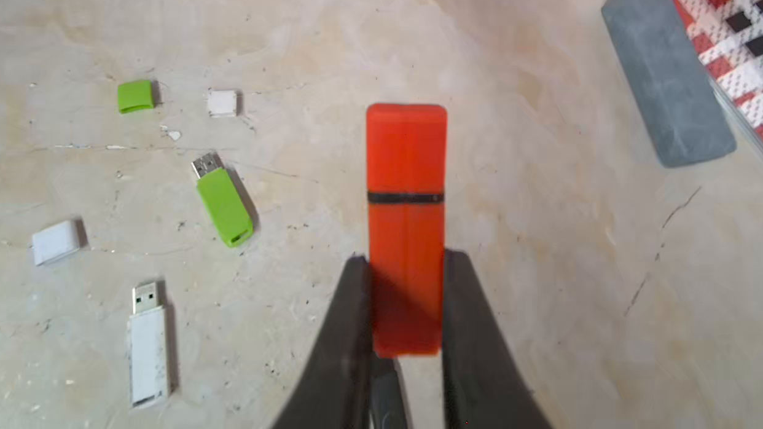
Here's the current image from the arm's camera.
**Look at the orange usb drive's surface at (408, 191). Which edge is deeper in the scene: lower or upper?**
The lower edge

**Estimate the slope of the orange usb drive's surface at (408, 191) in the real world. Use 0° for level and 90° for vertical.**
37°

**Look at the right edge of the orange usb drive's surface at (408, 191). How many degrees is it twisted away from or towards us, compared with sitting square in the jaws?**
0°

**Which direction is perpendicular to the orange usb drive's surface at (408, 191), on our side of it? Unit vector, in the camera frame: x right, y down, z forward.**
[-0.05, 0.45, -0.89]

